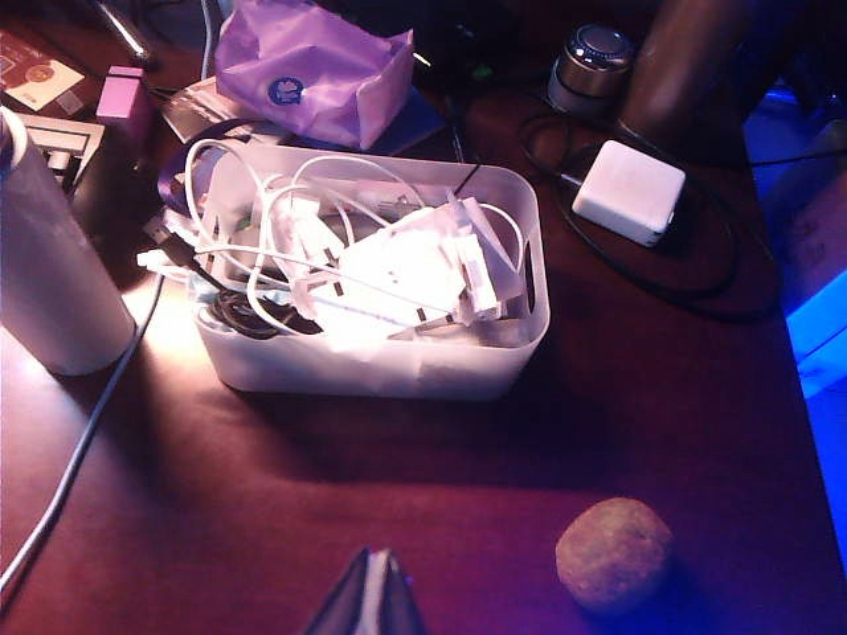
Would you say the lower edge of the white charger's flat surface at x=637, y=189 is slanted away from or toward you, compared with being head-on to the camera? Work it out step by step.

Normal (right, down, forward): (0.08, -0.49, -0.87)
Result: toward

